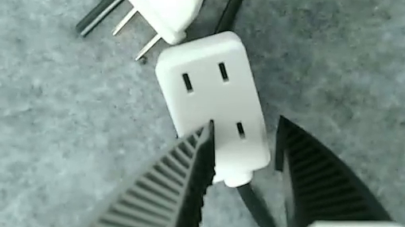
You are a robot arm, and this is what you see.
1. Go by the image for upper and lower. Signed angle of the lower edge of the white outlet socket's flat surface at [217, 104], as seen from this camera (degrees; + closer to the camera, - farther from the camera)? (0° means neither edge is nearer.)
-19
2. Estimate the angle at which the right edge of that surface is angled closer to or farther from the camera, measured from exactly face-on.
Closer by 6°.
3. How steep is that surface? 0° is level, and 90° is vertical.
4°.
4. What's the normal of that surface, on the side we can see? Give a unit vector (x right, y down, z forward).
[-0.14, 0.34, -0.93]
